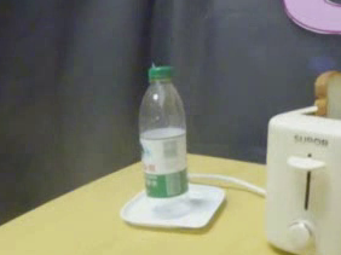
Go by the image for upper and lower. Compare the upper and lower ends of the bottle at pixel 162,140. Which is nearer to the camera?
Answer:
Upper
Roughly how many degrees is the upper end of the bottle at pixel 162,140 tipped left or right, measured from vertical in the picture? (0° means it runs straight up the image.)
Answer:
Left by 5°
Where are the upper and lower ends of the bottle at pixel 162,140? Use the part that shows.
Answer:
158,65 and 171,216
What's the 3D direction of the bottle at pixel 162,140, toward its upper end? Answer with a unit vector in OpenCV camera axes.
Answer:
(-0.08, -0.98, -0.16)
